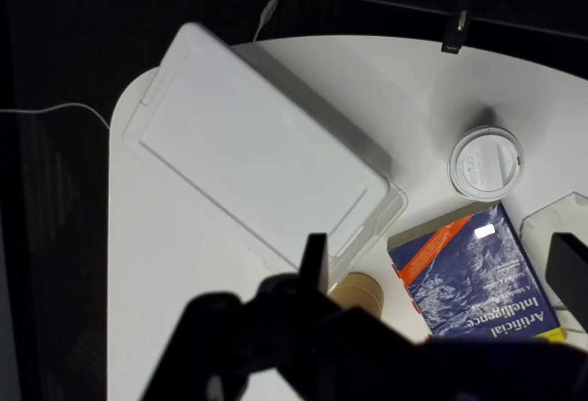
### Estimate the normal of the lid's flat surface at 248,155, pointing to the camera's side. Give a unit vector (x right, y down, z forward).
(-0.29, 0.28, -0.92)

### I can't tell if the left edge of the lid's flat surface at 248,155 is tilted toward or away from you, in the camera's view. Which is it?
away from me

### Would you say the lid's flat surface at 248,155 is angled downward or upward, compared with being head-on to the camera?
downward

